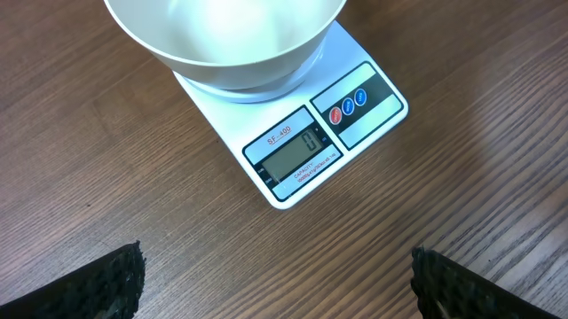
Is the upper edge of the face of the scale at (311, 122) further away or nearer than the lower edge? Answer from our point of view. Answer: Further away.
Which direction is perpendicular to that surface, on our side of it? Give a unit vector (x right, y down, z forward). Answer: [0.07, -0.16, -0.98]
